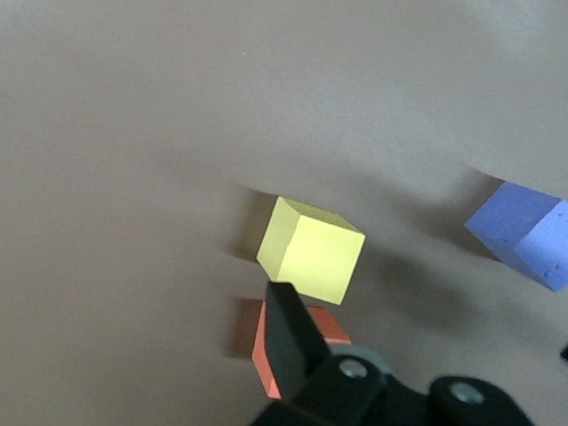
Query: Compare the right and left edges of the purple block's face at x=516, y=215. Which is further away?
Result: left
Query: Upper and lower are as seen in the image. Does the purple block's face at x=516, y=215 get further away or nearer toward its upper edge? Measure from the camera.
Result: further away
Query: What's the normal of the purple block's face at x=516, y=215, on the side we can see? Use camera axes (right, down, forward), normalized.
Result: x=-0.72, y=-0.55, z=-0.42
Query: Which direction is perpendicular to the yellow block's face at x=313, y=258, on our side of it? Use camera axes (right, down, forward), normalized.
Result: x=0.30, y=0.30, z=-0.91
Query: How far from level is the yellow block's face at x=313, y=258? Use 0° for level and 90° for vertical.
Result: 1°
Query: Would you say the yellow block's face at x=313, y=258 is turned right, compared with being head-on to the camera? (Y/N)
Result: Y
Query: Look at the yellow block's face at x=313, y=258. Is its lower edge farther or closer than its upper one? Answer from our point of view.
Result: farther
